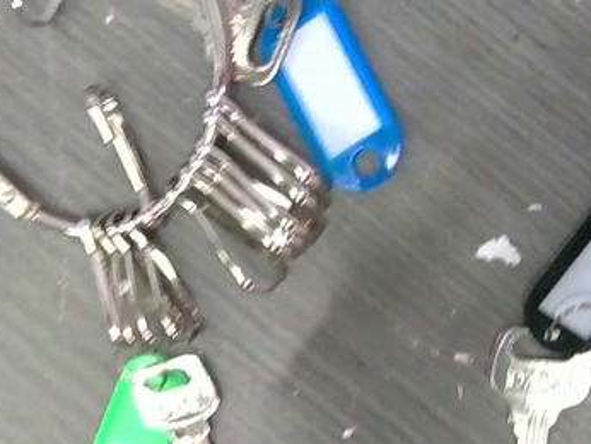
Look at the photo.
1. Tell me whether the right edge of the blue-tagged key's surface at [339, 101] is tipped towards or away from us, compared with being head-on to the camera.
Towards.
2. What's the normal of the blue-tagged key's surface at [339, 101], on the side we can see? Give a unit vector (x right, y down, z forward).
(-0.26, 0.07, -0.96)
